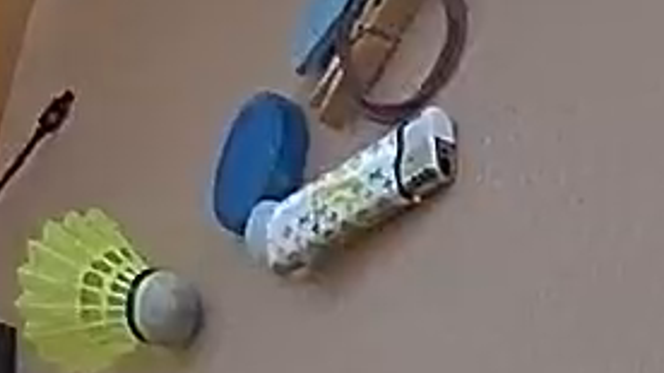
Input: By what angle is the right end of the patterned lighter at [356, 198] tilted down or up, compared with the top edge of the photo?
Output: 31° up.
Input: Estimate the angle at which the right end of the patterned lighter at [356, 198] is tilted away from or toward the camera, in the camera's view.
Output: 41° toward the camera.
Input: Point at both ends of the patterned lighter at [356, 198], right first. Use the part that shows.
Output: [461, 138] and [253, 260]
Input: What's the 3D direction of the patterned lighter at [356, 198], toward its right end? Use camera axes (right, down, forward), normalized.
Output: (0.65, -0.37, -0.67)
